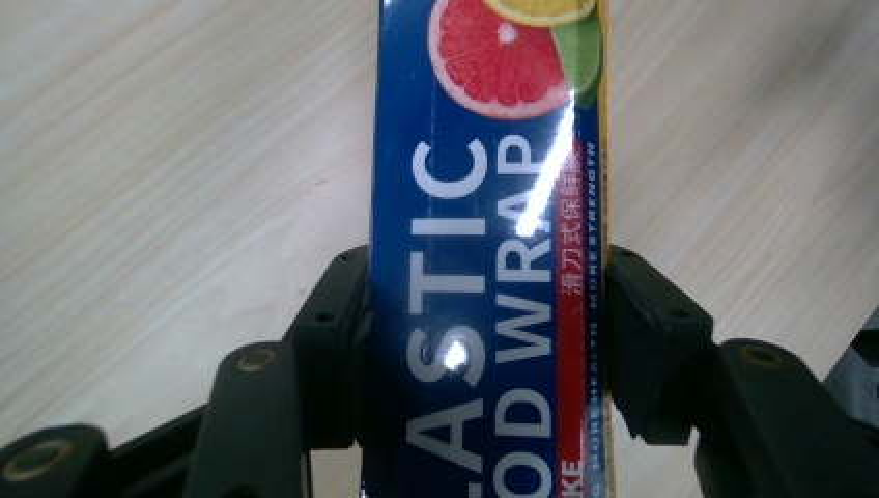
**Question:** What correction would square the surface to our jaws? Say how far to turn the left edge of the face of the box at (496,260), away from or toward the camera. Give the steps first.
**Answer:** Normal (right, down, forward): x=-0.08, y=-0.13, z=-0.99
Line between the fingertips: x=1.00, y=0.00, z=0.00
Result: turn it 5 deg toward the camera

